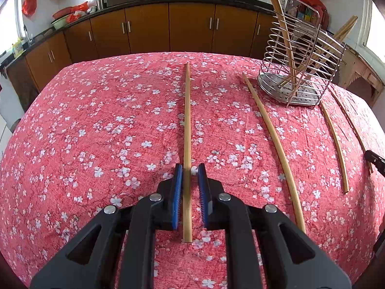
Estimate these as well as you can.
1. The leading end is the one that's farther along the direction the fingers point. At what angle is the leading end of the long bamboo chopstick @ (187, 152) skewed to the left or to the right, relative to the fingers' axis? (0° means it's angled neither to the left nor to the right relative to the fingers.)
0 deg
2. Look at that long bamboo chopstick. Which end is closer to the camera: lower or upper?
Lower
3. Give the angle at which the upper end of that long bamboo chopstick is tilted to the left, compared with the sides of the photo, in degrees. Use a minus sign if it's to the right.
0
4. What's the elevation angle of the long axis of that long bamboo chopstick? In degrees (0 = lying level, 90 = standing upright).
0 deg
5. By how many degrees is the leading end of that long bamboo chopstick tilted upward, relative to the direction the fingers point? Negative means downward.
36
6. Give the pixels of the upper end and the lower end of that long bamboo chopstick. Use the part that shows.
(188, 62) and (187, 242)
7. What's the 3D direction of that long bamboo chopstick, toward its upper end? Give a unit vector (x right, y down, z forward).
x=-0.02, y=-0.83, z=0.55
